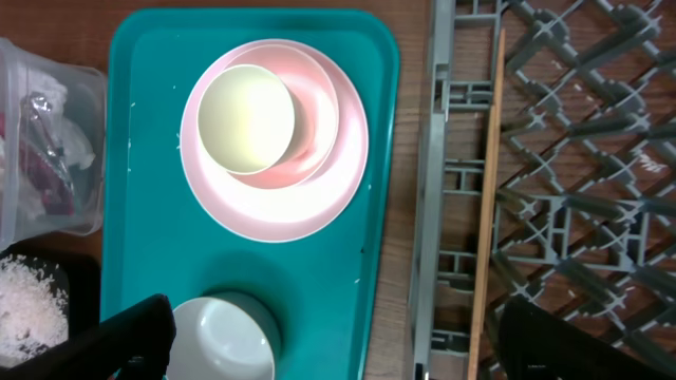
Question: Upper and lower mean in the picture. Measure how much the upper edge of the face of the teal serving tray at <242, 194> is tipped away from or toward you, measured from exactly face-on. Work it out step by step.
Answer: Normal (right, down, forward): [-0.22, 0.07, -0.97]
Result: Toward by 6 degrees

